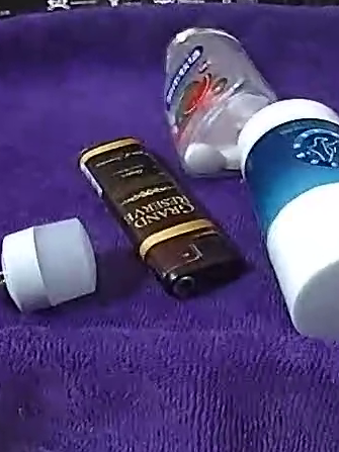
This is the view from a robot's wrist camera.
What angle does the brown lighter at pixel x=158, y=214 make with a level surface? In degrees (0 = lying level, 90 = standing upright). 2 deg.
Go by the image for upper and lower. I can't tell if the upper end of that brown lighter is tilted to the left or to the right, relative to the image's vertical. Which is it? Left.
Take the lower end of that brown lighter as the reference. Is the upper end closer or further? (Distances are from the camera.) Further.
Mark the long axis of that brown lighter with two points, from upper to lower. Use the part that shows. x=102, y=138 and x=213, y=292
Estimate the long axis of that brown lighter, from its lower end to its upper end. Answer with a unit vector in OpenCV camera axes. x=-0.39, y=-0.57, z=0.72
